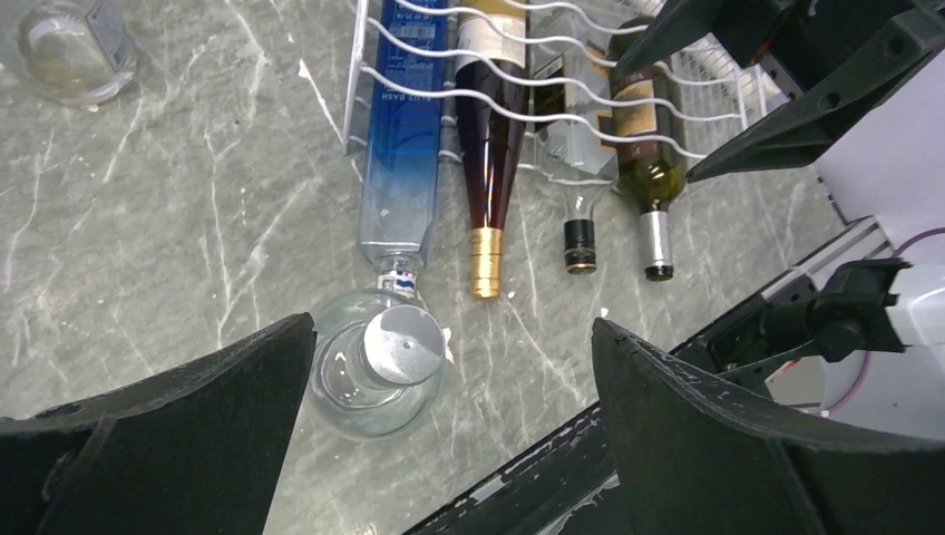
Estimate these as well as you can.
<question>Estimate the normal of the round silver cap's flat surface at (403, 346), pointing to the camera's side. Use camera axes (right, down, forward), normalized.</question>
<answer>(0.32, -0.26, -0.91)</answer>
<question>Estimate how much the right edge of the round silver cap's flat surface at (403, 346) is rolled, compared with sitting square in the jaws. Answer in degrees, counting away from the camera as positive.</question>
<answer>18</answer>
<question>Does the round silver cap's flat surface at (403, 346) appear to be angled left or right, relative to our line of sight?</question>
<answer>right</answer>
